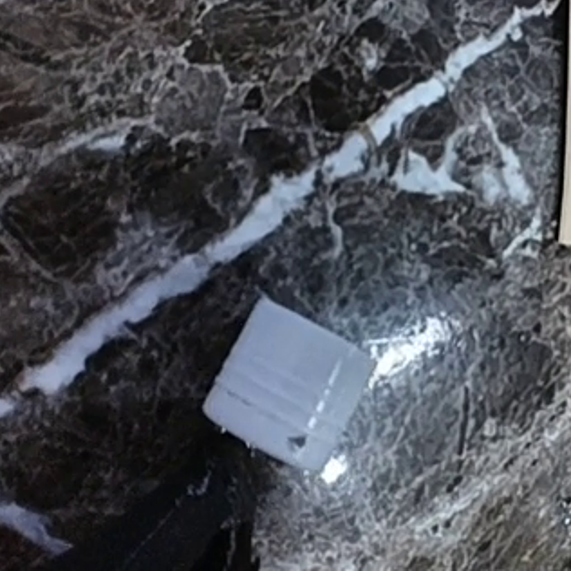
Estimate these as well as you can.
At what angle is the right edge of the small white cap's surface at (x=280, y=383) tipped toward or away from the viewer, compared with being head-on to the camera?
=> 9° toward
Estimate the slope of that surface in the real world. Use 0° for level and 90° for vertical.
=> 40°
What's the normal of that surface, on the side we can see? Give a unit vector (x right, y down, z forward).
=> [-0.15, -0.28, -0.95]
